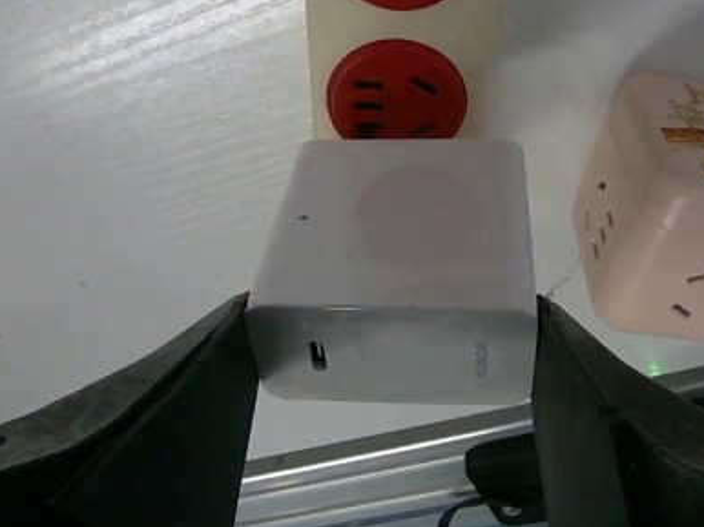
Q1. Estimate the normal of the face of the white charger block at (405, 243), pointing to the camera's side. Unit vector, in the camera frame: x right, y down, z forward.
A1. x=-0.09, y=-0.75, z=-0.65

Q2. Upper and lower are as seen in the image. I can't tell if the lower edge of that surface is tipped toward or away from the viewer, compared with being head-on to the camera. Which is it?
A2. toward

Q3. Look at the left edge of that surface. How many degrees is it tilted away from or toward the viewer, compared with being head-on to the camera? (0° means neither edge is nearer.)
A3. 4 degrees away

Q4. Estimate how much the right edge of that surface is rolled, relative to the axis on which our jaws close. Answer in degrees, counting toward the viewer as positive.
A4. 2

